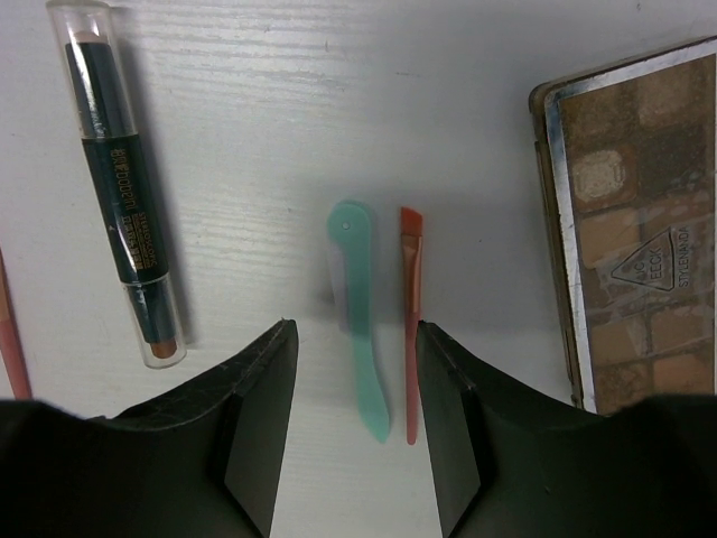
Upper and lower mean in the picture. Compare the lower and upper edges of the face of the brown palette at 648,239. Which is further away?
Lower.
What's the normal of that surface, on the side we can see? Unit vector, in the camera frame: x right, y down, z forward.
[-0.04, 0.41, -0.91]
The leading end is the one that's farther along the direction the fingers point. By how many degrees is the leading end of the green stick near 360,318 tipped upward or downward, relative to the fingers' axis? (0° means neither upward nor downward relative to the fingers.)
Up by 65 degrees.
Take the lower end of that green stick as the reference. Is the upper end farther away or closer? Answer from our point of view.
Closer.
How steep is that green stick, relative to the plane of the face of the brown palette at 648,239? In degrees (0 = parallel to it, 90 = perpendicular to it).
0 degrees.
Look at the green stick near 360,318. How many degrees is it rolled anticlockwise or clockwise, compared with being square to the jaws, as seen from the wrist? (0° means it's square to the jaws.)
Anticlockwise by 6 degrees.
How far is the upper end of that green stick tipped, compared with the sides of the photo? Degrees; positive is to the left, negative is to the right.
7
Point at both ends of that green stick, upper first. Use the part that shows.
346,200 and 376,443
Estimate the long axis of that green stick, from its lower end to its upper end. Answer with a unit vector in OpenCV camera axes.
[-0.11, -0.91, -0.40]
